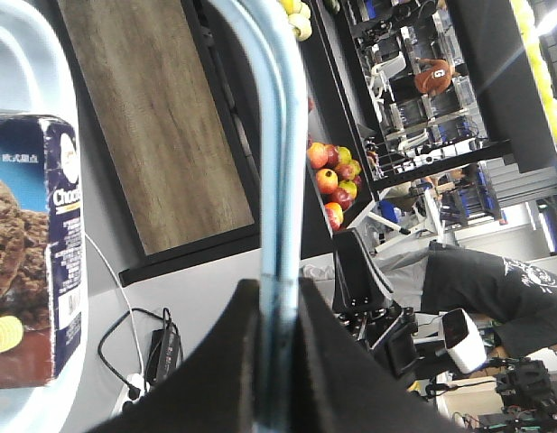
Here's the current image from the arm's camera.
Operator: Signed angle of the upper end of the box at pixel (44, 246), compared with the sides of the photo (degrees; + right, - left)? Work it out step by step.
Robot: Ends: upper (43, 115); lower (45, 384)
Result: 0
